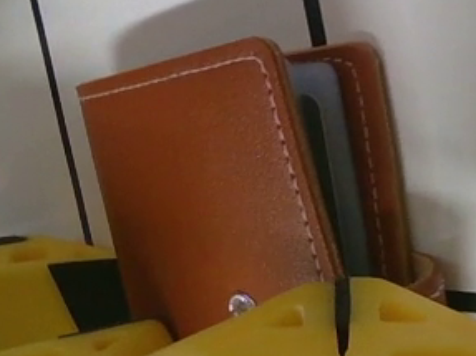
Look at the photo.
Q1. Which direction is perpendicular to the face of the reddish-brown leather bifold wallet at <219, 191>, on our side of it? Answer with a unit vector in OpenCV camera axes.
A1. [-0.71, 0.33, -0.62]

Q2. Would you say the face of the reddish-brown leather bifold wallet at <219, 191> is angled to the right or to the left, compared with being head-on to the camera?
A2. to the left

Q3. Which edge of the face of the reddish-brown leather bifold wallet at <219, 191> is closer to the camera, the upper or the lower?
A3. the upper edge

